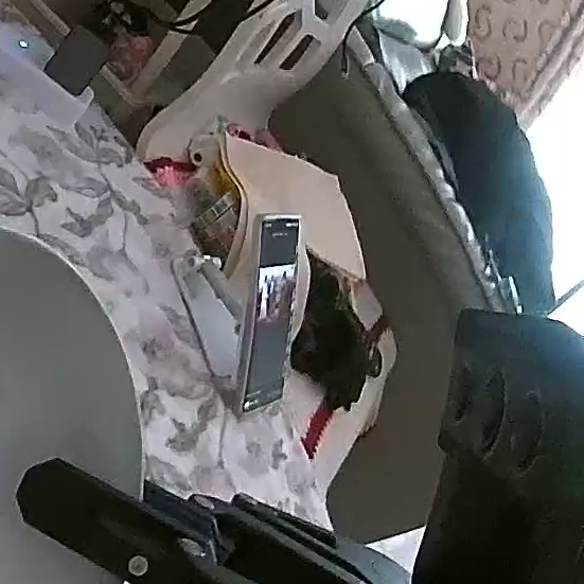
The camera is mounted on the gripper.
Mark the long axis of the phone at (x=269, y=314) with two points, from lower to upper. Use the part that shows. (x=252, y=415) and (x=277, y=213)
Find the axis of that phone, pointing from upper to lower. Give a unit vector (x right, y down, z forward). x=-0.13, y=0.98, z=0.14
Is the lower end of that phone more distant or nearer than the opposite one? more distant
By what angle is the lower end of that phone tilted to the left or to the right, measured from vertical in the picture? 7 degrees left
